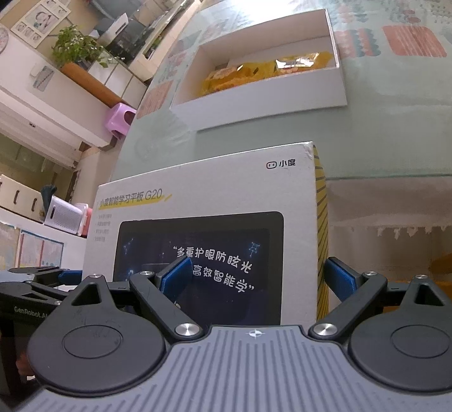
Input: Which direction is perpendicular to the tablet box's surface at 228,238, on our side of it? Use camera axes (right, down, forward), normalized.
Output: [-0.47, -0.32, -0.82]
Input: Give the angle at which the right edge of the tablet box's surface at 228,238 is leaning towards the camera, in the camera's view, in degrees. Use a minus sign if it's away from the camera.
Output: 28
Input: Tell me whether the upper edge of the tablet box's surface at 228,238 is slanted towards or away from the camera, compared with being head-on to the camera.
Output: away from the camera
